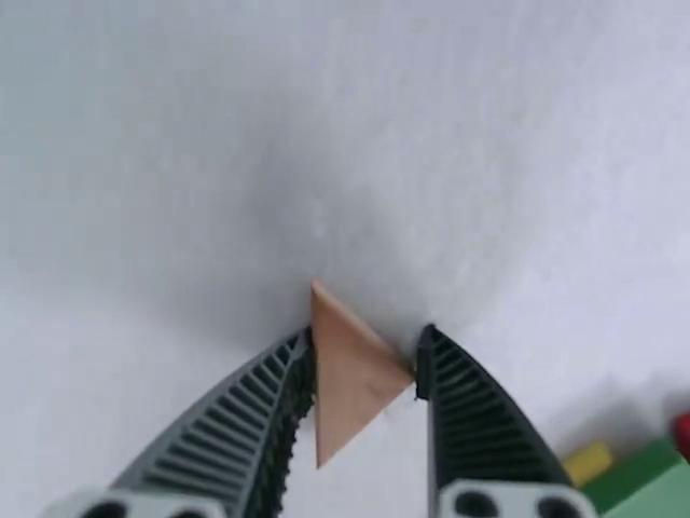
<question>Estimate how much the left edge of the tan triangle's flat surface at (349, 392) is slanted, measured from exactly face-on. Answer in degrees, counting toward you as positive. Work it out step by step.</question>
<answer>Normal (right, down, forward): x=0.09, y=0.26, z=-0.96
Result: 6</answer>
